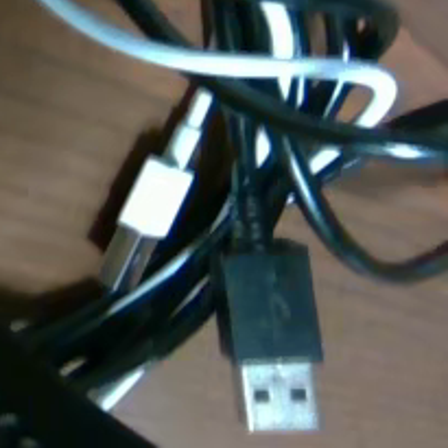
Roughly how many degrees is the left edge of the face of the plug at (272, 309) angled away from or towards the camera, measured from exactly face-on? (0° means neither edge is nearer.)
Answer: Towards by 30 degrees.
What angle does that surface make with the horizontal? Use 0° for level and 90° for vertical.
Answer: 36 degrees.
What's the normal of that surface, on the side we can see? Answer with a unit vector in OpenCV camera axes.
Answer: (0.46, 0.01, -0.89)
